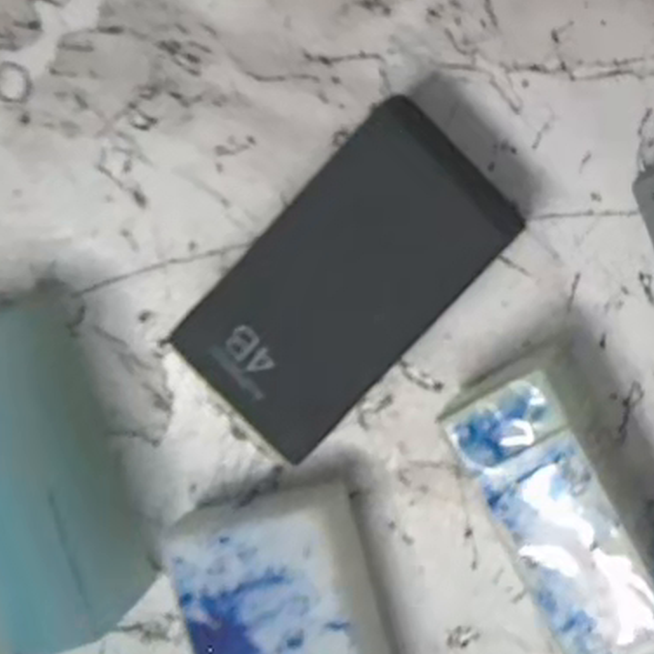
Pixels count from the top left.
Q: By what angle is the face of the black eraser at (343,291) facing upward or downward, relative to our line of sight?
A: Down by 18 deg.
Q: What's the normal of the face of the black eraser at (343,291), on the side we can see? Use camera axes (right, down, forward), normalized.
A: [-0.35, 0.31, -0.88]
